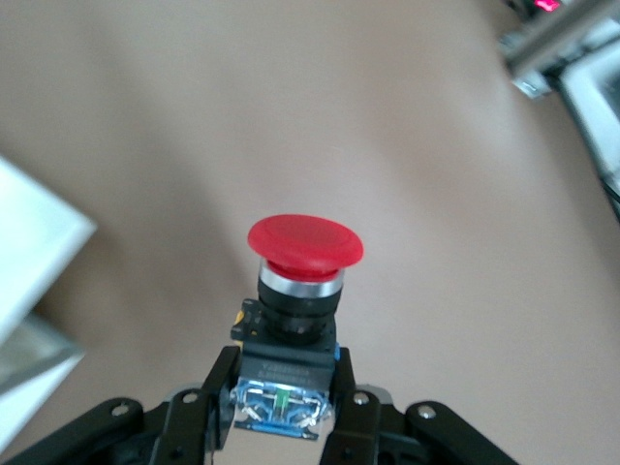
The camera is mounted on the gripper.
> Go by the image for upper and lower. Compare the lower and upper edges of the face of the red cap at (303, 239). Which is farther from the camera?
the upper edge
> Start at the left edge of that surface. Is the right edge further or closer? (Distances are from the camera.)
further
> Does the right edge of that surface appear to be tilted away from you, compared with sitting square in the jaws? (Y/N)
Y
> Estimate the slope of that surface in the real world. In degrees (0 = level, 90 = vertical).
62 deg
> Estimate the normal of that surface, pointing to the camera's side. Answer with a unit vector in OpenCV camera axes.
x=0.15, y=-0.90, z=-0.41
